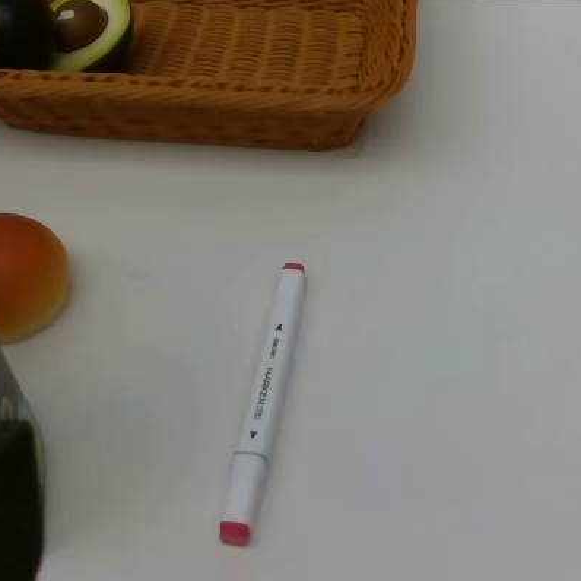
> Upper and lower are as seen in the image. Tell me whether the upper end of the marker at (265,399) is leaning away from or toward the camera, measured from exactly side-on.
Away
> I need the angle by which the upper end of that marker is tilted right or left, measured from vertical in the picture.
Right by 13°
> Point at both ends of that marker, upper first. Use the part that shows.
(296,263) and (231,545)
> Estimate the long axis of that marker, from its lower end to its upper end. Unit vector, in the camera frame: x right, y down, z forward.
x=0.17, y=-0.75, z=0.64
